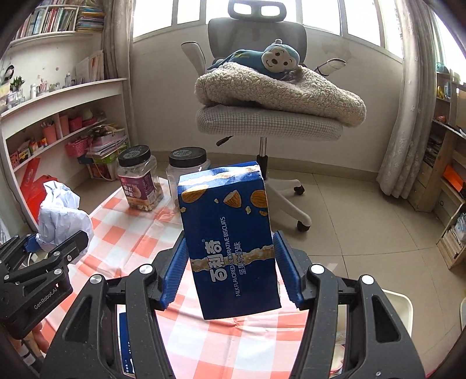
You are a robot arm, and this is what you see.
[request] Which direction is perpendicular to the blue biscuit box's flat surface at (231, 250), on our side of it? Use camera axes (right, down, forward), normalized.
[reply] [0.02, -0.08, -1.00]
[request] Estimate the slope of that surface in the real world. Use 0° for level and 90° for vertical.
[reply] 53°
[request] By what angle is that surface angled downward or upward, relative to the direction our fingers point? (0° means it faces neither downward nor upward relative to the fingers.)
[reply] up by 19°
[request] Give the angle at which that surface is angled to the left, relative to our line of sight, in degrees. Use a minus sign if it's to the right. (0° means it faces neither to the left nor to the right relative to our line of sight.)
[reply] -1
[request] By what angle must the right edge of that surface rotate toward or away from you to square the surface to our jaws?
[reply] turn it toward me by 1°
